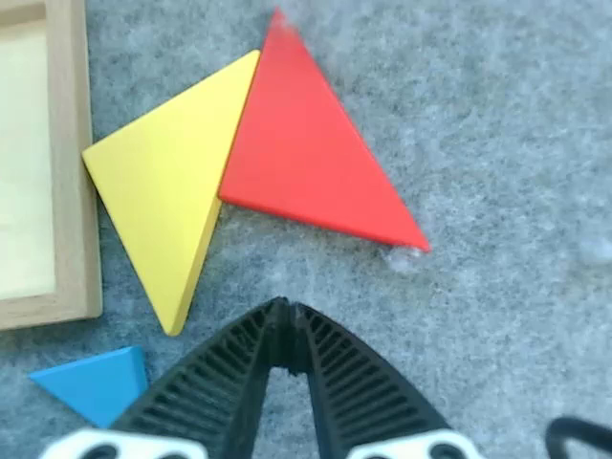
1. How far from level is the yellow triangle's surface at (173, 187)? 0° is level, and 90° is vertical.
0°
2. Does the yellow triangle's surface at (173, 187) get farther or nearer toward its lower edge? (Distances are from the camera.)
Nearer
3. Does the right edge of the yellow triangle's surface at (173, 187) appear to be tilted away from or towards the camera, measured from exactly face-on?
Towards the camera
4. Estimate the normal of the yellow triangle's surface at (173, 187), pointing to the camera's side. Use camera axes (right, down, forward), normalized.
[-0.11, -0.15, -0.98]
